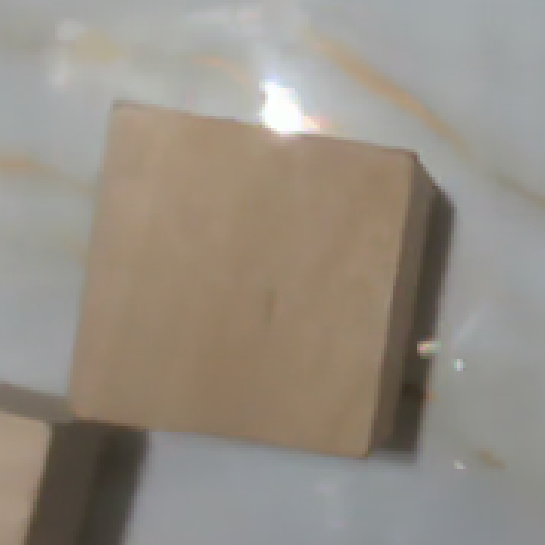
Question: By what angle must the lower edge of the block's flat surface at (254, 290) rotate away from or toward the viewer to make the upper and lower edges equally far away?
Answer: Turn it 1° toward the viewer

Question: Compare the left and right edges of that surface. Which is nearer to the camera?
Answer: Right

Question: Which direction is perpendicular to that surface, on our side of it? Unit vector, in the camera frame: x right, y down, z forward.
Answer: [-0.13, 0.00, -0.99]

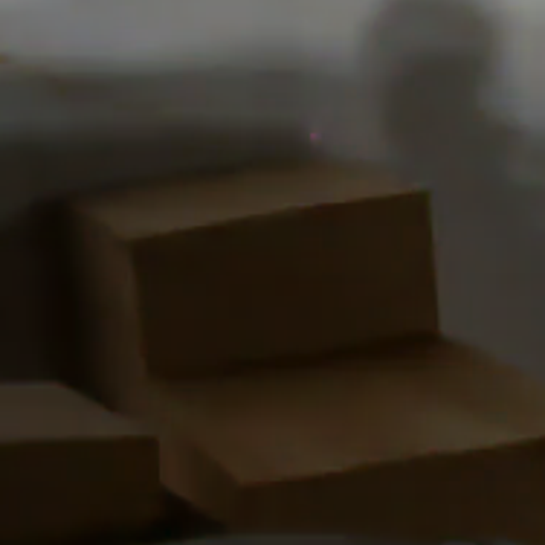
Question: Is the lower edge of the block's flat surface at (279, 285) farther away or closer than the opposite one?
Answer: Farther away

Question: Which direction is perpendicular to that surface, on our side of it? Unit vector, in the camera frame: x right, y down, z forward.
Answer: [0.36, 0.17, -0.92]

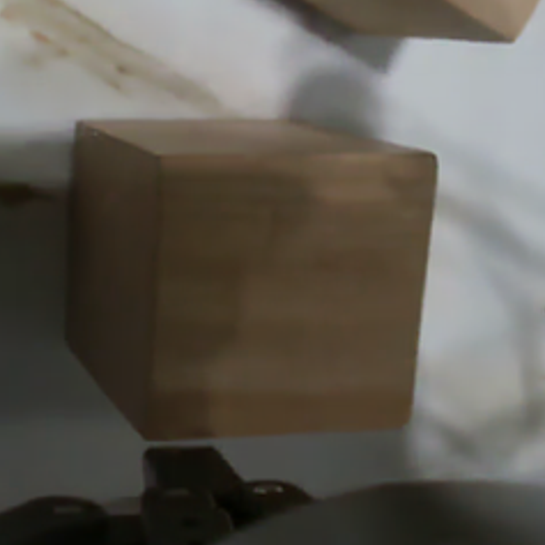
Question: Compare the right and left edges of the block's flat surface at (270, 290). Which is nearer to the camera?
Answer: Left

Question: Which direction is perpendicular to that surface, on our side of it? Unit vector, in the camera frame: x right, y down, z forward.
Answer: [0.44, 0.24, -0.87]

